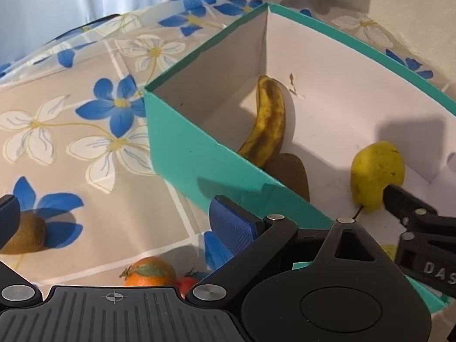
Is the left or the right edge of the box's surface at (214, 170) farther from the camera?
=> Left
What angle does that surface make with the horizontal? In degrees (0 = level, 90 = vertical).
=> 89 deg
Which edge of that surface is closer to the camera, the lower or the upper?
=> Upper
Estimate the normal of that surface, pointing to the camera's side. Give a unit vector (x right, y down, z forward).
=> [-0.62, 0.61, -0.49]
